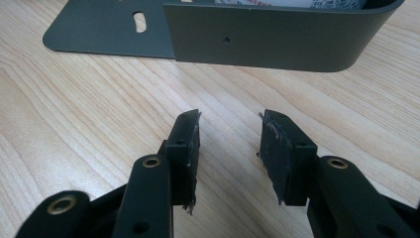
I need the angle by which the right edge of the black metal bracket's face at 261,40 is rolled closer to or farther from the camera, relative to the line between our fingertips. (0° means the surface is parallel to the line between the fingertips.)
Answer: 6° closer to the camera
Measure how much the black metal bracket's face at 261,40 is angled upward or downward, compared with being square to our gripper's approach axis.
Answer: 43° downward
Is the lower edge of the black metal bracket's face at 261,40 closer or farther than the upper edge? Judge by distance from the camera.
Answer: Farther
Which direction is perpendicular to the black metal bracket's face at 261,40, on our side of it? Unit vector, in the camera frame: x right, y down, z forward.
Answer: [-0.11, 0.87, -0.48]
